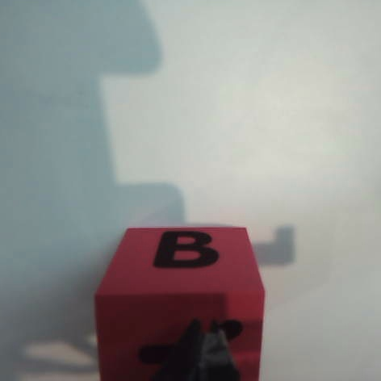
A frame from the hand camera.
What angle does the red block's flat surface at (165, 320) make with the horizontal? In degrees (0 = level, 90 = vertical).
1 degree
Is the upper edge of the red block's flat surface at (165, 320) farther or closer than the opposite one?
closer
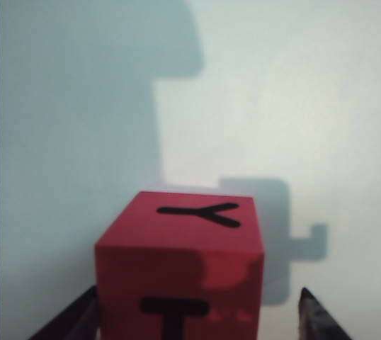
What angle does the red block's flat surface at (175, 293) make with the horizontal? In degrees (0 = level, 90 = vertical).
3 degrees
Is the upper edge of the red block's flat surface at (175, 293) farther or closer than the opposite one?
closer
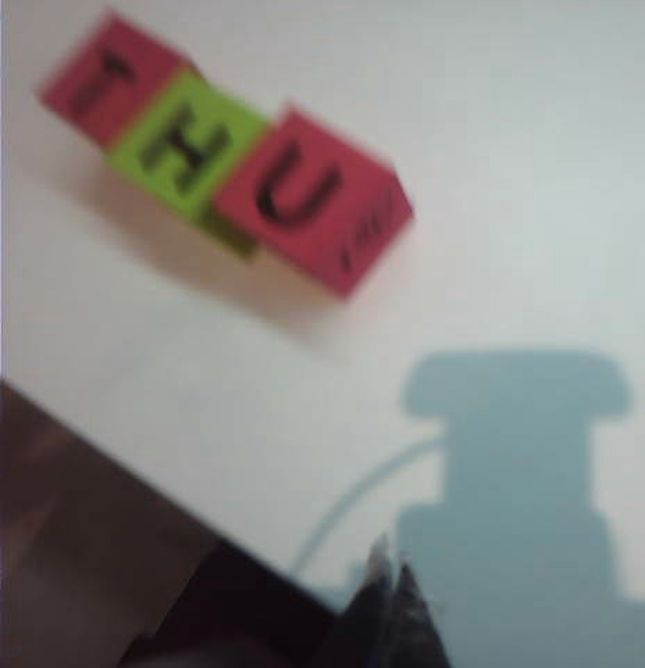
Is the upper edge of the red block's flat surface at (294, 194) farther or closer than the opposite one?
farther
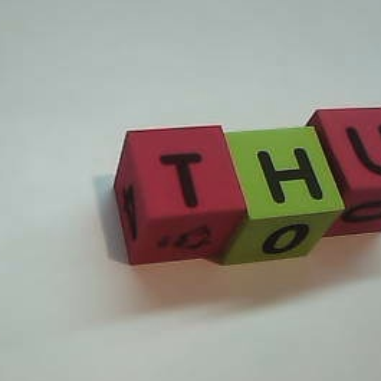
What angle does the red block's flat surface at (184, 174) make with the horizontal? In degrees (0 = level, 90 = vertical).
1 degree
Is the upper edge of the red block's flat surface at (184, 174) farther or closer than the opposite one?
farther
